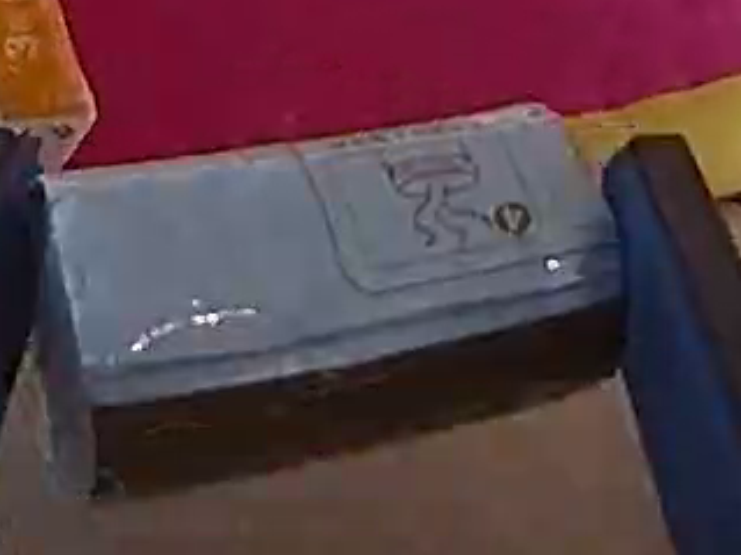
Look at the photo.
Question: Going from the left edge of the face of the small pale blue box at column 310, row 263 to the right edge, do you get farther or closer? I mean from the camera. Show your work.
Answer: Normal (right, down, forward): (0.16, -0.49, -0.86)
Result: Farther.

